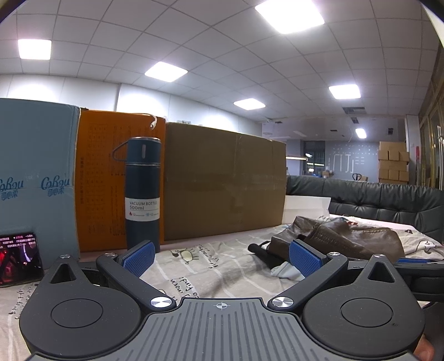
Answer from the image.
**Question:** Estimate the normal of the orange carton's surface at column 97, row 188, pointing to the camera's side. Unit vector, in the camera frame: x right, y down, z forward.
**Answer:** [0.53, 0.07, -0.85]

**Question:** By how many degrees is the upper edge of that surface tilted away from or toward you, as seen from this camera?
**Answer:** Toward me by 6 degrees

